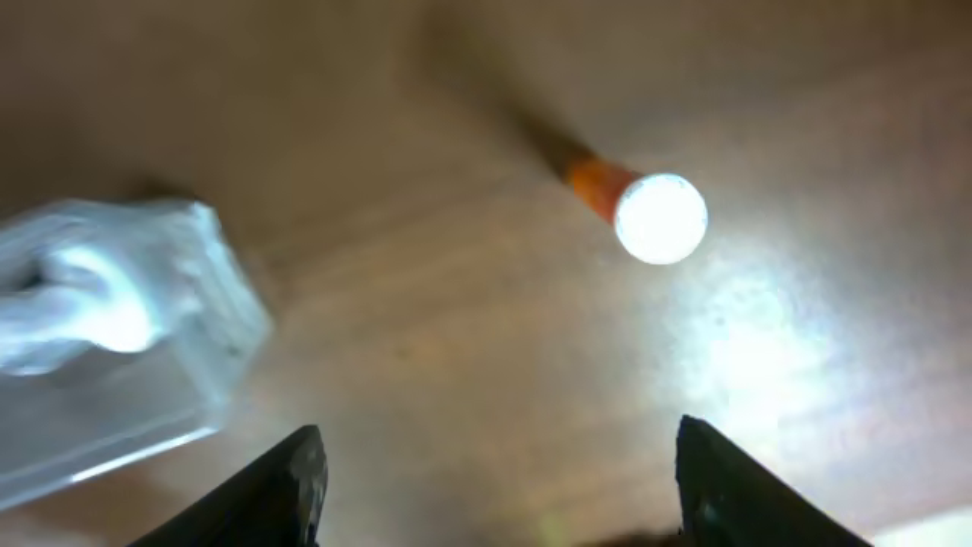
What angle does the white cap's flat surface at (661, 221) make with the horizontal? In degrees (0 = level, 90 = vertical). 4 degrees.
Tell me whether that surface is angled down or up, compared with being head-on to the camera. Down.
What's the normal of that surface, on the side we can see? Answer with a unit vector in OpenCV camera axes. [0.01, 0.26, -0.97]
